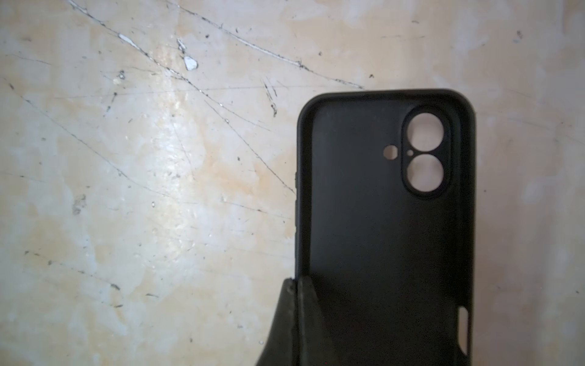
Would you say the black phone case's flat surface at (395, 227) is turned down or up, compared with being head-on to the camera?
down
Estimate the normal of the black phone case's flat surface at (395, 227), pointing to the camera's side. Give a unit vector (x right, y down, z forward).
[0.00, 0.10, -1.00]
